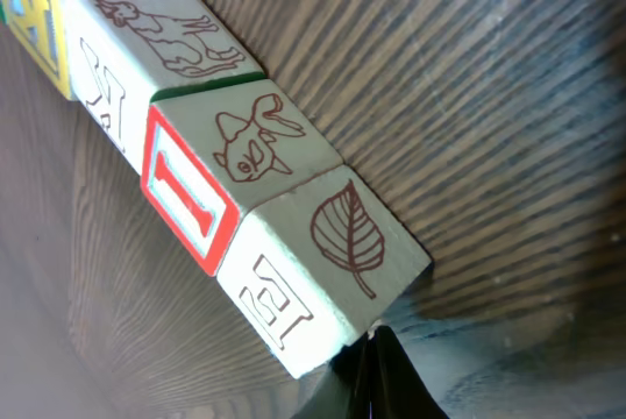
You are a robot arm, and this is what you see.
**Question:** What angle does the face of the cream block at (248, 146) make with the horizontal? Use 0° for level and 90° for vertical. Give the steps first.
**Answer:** Normal (right, down, forward): (0.28, -0.49, -0.82)
Up: (-0.67, 0.39, -0.63)
Result: 82°

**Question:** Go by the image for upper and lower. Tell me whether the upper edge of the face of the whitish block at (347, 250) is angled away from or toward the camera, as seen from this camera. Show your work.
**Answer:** Normal (right, down, forward): (0.31, -0.49, -0.81)
Result: away

